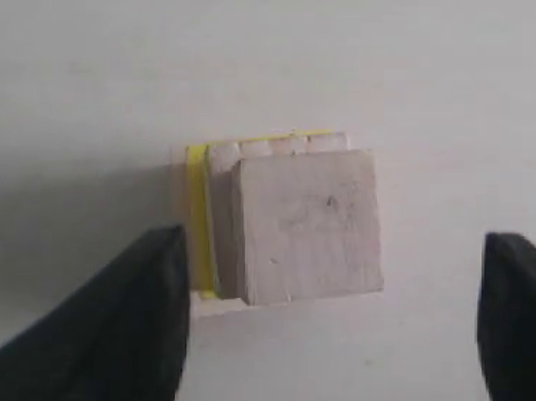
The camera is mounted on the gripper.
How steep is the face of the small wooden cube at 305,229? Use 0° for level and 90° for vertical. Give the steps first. Normal (right, down, forward): x=0.13, y=-0.02, z=-0.99
Up: x=0.12, y=-0.06, z=-0.99
Result: 2 degrees
